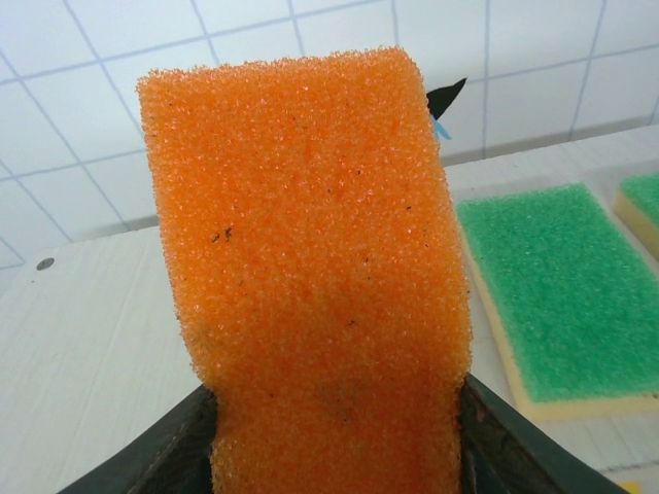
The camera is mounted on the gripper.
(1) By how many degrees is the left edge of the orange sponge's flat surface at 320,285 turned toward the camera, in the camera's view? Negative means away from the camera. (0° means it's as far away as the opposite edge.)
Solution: -3
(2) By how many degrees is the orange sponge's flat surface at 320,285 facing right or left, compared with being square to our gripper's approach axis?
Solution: Left by 1 deg
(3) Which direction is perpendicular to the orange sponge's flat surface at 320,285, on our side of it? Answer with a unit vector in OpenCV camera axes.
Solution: x=-0.04, y=-0.17, z=-0.99
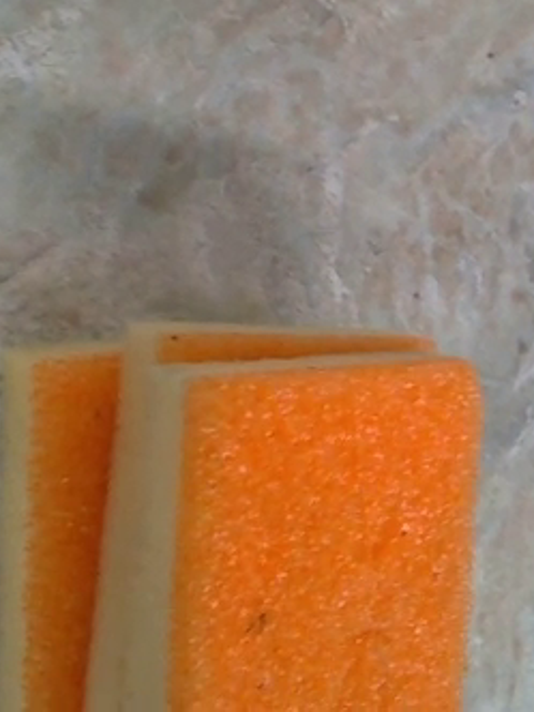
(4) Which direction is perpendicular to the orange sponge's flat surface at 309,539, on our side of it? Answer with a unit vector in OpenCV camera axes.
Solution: x=0.57, y=0.15, z=-0.81
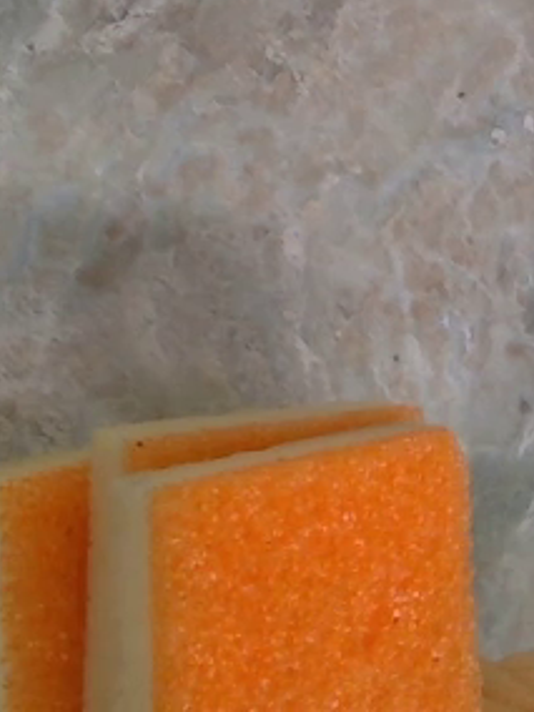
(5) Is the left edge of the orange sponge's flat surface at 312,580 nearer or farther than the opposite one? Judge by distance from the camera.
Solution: Nearer
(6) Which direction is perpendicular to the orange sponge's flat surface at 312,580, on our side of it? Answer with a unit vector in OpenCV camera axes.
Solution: x=0.56, y=0.03, z=-0.83
